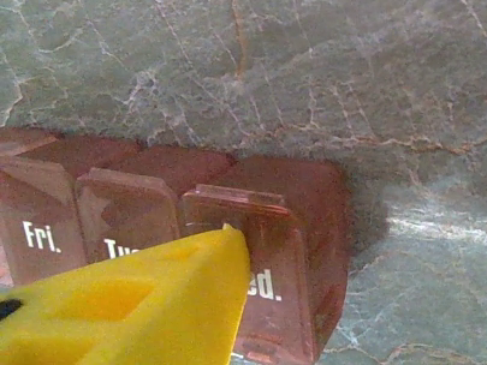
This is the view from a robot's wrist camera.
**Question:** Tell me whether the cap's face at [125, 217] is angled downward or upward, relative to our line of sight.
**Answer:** Down

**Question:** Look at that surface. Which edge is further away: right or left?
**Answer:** Left

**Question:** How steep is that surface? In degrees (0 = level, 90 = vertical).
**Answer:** 2°

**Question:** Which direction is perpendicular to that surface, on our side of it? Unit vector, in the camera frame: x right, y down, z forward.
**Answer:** (-0.55, 0.39, -0.74)

